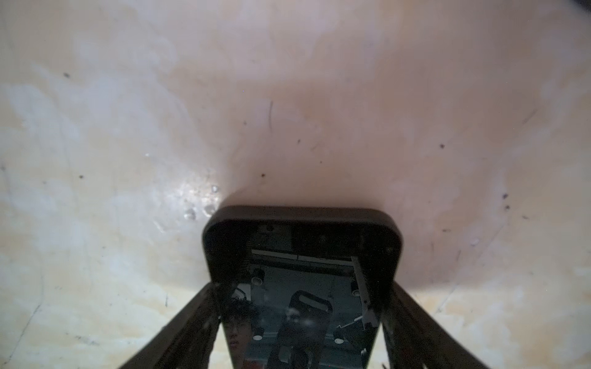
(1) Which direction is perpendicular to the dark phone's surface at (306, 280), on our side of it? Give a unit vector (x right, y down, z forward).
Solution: (-0.04, 0.46, -0.89)
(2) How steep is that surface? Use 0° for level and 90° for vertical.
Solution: 1 deg
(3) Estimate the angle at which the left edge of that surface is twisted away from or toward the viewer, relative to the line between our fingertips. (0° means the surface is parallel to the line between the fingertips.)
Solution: away from the viewer by 2 deg
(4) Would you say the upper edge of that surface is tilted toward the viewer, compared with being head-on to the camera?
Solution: yes
